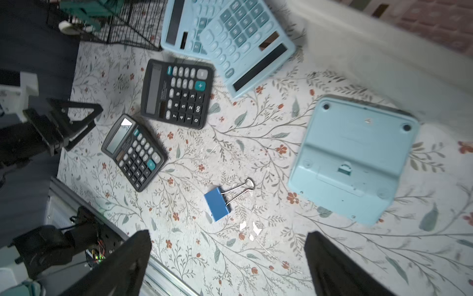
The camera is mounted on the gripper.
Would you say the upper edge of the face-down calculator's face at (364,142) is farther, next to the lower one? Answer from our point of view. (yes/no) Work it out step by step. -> Normal (right, down, forward): (-0.32, -0.17, -0.93)
Result: yes
